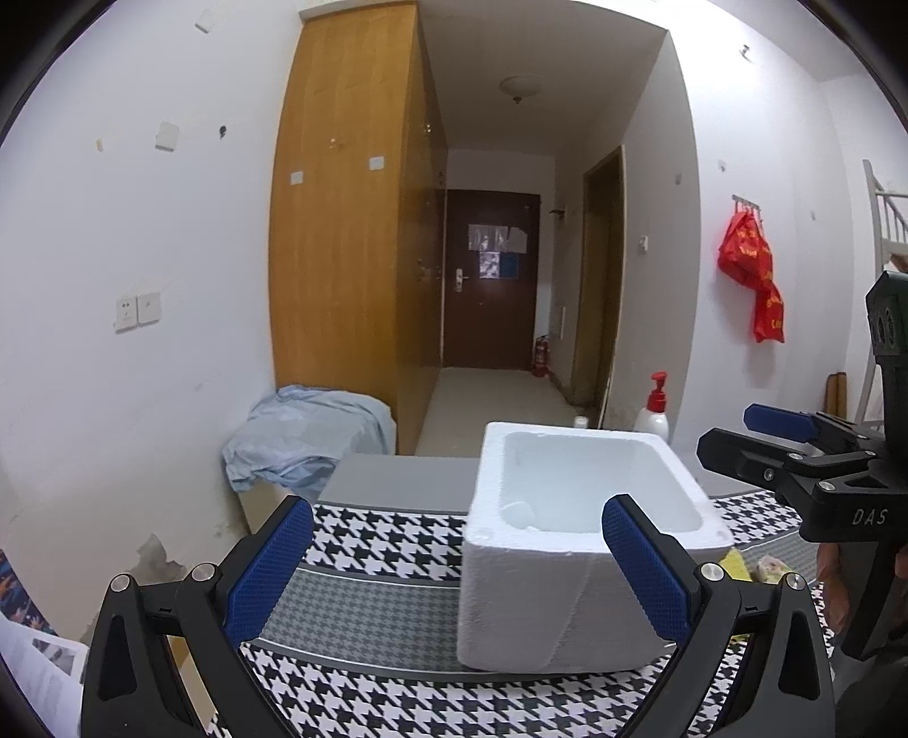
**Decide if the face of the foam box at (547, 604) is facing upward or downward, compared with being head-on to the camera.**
Down.

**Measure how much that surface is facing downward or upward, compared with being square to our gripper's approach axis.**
Down by 4 deg.

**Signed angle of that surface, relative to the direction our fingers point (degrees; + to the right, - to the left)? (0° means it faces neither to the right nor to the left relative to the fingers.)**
-9

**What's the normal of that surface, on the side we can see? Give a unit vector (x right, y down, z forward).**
x=-0.16, y=0.25, z=-0.96

